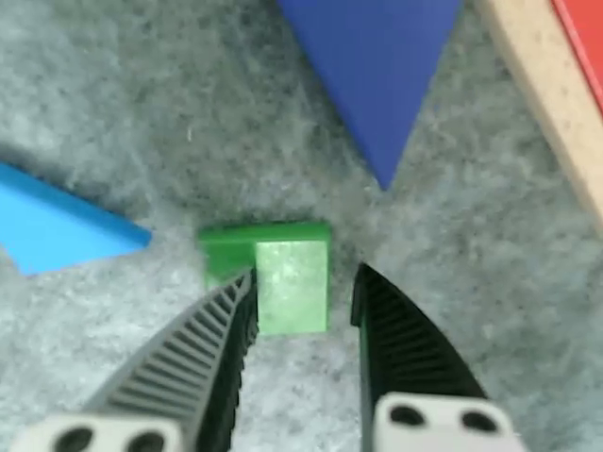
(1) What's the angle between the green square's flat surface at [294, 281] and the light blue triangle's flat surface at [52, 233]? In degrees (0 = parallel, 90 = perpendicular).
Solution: 3°.
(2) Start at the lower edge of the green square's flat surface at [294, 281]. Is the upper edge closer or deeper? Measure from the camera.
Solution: Closer.
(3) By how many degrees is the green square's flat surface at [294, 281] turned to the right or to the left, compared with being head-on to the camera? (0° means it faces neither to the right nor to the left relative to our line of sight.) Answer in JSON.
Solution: {"direction": "none", "degrees": 0}
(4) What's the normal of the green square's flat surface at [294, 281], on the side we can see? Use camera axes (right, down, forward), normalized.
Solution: [0.02, 0.52, -0.85]
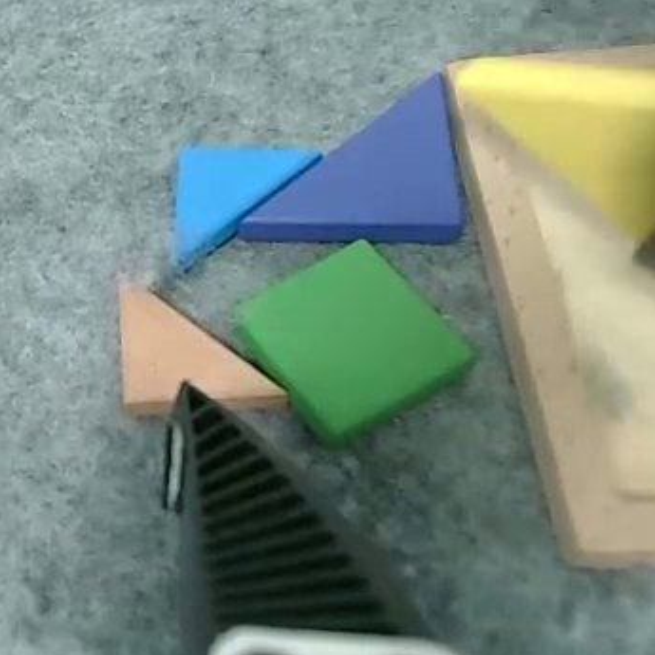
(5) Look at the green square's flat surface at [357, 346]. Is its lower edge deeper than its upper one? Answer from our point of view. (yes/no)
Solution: No.
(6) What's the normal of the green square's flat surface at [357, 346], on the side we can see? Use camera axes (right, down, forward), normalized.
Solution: [0.19, -0.36, -0.91]
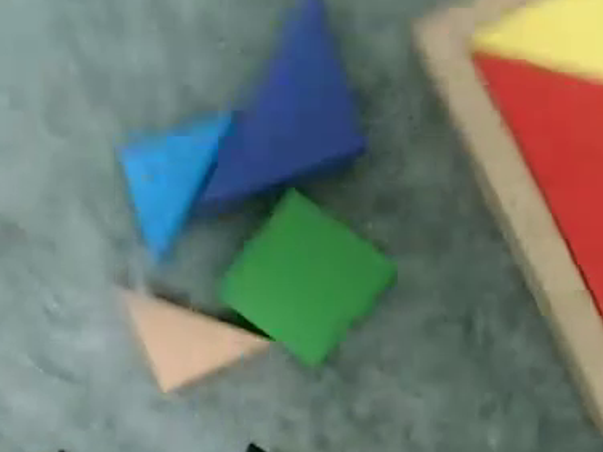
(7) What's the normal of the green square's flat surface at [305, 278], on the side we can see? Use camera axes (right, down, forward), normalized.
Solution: [0.10, 0.01, -0.99]
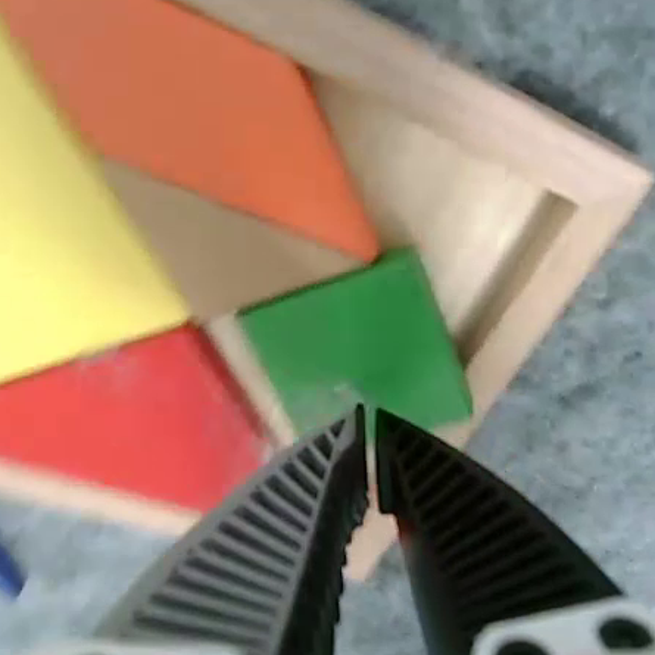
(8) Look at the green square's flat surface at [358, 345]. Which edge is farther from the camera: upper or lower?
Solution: Lower.
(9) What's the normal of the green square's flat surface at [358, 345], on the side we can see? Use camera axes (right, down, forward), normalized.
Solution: [-0.06, 0.60, -0.80]
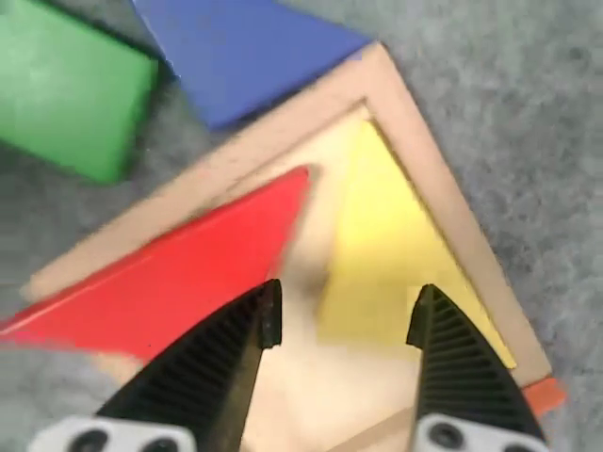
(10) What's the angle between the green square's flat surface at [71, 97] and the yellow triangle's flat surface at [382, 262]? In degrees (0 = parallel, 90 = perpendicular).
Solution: 2°.
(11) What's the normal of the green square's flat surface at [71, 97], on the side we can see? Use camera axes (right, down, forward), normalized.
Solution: [0.08, 0.32, -0.94]
